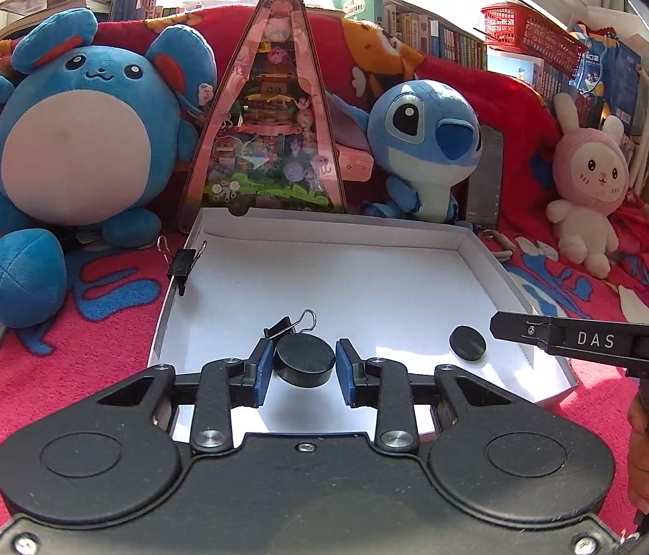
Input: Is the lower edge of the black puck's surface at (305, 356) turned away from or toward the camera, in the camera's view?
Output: Toward.
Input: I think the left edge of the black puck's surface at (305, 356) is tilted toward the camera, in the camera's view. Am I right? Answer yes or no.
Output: Yes.
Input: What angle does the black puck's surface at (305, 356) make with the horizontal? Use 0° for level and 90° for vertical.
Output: 9°.
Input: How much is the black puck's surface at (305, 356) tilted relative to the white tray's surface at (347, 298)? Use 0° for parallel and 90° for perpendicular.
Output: 9°.
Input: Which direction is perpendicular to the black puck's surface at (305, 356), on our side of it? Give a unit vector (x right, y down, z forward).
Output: x=0.20, y=-0.85, z=-0.49
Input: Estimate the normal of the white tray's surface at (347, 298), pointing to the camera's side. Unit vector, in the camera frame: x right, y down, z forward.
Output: x=0.18, y=-0.76, z=-0.63
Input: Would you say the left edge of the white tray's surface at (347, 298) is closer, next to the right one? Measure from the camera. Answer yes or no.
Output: Yes.
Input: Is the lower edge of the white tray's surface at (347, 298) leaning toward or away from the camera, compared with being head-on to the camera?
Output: Toward.
